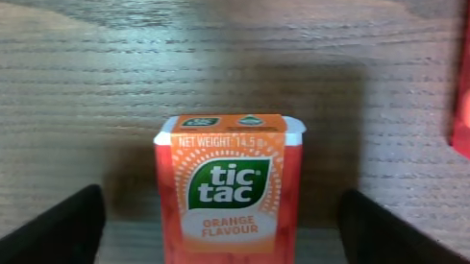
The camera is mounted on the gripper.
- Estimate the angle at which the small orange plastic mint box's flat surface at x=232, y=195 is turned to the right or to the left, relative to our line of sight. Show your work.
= Normal (right, down, forward): [0.01, 0.34, -0.94]
Result: 0°
